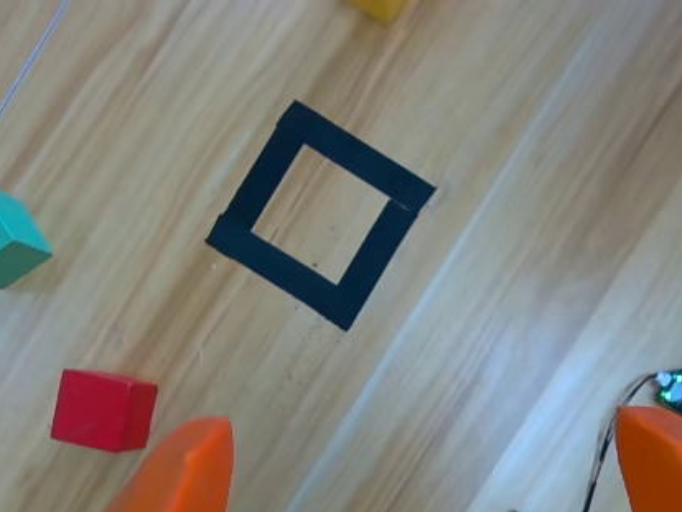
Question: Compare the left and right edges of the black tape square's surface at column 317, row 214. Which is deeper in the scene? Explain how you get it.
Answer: Normal (right, down, forward): x=-0.10, y=-0.21, z=-0.97
Result: The left edge

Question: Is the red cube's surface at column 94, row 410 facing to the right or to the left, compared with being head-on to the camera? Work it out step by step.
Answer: Normal (right, down, forward): x=-0.13, y=-0.21, z=-0.97
Result: To the left

